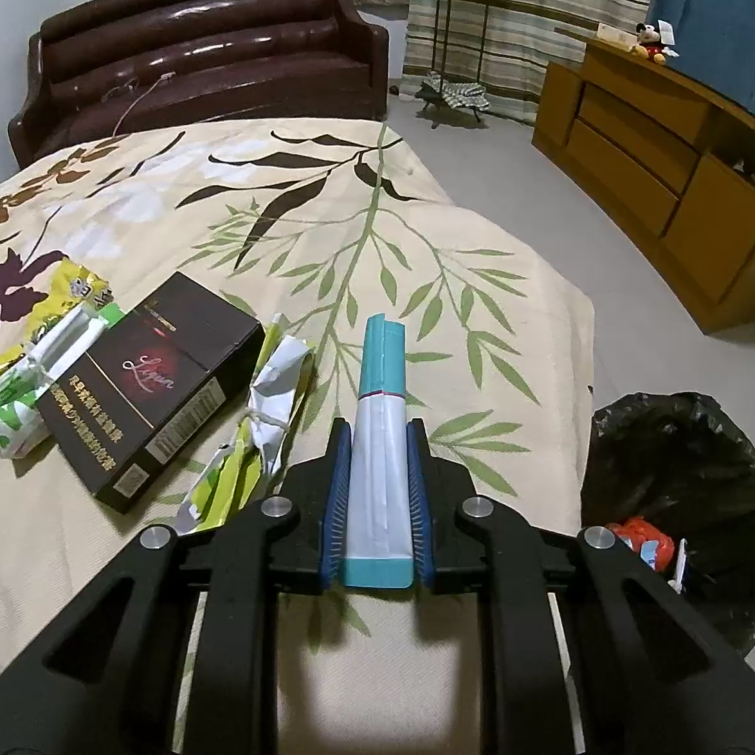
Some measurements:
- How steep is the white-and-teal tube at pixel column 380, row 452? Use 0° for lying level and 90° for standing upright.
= 3 degrees
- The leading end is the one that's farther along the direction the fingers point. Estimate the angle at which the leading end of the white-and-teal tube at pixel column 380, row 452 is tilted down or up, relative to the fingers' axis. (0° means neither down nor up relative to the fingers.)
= up by 31 degrees
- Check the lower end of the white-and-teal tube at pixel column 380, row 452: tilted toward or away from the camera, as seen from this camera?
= toward
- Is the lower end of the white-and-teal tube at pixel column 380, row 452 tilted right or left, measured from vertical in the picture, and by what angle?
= left by 1 degree
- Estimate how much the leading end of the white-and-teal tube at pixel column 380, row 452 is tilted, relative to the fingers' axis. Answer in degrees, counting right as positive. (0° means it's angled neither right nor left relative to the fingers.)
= 1
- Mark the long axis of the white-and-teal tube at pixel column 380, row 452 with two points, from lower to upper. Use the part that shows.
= column 377, row 588 and column 383, row 314
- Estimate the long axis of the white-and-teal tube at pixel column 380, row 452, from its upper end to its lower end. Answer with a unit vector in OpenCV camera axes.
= x=-0.02, y=0.79, z=-0.61
